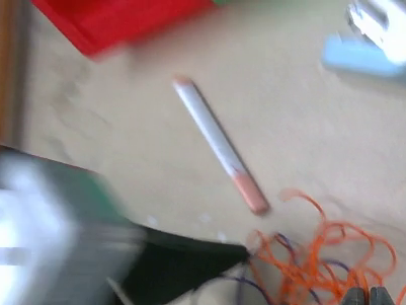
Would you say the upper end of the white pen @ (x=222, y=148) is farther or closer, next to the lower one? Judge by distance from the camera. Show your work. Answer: Ends: upper (x=177, y=76); lower (x=263, y=213)
Axis, lower to upper (right, down, forward): (-0.43, -0.74, 0.52)
Result: Farther.
